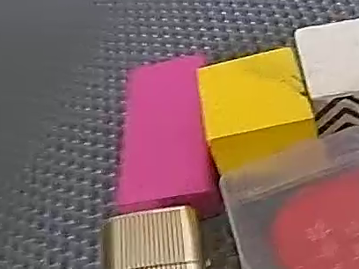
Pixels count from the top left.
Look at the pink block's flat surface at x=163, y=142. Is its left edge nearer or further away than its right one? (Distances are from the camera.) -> Further away.
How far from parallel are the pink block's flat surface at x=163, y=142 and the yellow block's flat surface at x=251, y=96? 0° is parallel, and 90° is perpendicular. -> 2 degrees.
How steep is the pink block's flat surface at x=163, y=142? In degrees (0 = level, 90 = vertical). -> 2 degrees.
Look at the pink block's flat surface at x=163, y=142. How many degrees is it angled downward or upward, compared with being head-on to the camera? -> Up by 40 degrees.
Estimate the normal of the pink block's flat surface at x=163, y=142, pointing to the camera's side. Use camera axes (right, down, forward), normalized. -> (-0.33, -0.62, -0.72)
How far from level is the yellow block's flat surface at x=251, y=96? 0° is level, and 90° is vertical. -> 4 degrees.
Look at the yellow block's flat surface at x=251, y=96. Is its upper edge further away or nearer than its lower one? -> Further away.
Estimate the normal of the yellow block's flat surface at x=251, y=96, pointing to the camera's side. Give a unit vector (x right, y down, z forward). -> (-0.34, -0.64, -0.69)
